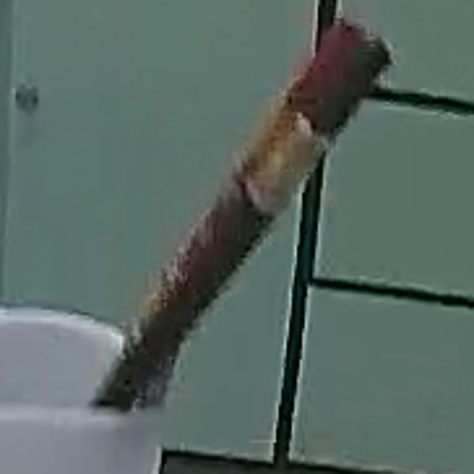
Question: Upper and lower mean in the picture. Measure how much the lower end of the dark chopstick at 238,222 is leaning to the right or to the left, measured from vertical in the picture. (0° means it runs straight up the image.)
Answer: Left by 35 deg

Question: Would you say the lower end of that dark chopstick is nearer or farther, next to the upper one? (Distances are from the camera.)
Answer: Farther

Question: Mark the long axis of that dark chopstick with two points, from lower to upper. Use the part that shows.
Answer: 103,413 and 369,31

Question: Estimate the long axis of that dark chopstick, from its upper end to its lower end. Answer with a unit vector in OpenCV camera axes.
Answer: [-0.52, 0.73, 0.45]

